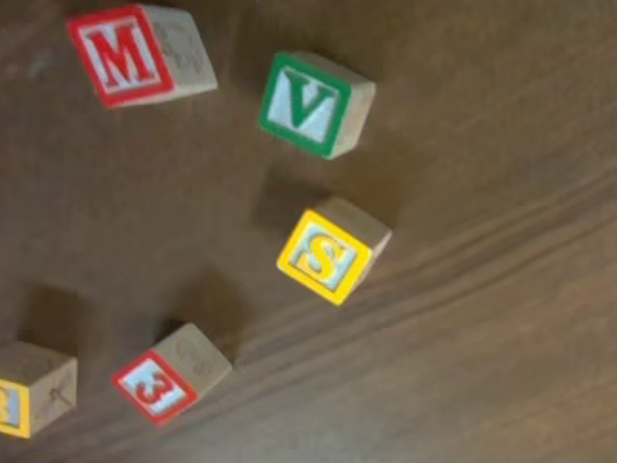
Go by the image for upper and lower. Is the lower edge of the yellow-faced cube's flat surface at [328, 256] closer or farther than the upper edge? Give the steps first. Normal (right, down, forward): (-0.38, 0.28, -0.88)
Result: Farther
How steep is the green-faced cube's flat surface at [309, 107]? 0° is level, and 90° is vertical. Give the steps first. Normal (right, down, forward): (-0.38, 0.27, -0.88)
Up: (-0.37, 0.29, -0.88)
Result: 1°
